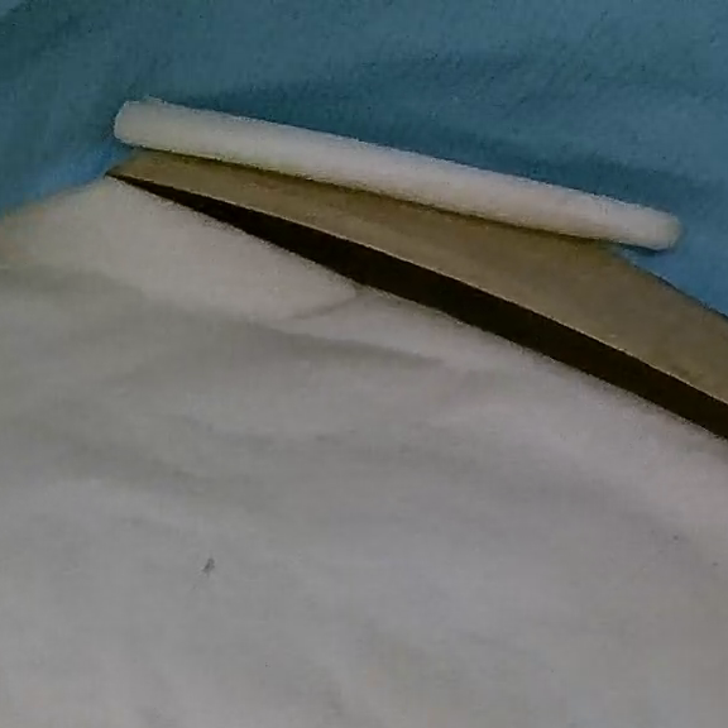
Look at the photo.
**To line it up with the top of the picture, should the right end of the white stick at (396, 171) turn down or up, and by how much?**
turn it 12° up

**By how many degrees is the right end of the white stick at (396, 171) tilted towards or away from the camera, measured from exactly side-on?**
2° away

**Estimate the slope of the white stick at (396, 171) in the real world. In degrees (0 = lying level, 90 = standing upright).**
4°

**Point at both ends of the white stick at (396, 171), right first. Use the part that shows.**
(672, 251) and (113, 130)

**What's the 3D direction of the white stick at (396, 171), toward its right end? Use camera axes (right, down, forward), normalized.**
(0.97, 0.22, 0.06)

